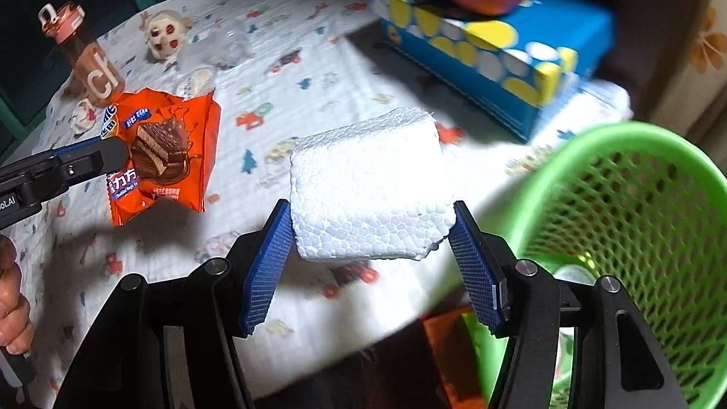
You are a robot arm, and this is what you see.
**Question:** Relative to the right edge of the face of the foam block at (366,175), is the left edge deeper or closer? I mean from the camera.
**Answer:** deeper

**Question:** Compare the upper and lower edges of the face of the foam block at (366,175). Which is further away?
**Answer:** upper

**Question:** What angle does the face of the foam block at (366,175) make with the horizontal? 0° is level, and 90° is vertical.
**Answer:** 11 deg

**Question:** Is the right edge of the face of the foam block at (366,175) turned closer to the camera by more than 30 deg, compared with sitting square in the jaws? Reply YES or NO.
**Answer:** NO

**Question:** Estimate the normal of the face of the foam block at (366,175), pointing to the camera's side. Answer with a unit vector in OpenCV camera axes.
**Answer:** [-0.25, -0.26, -0.93]

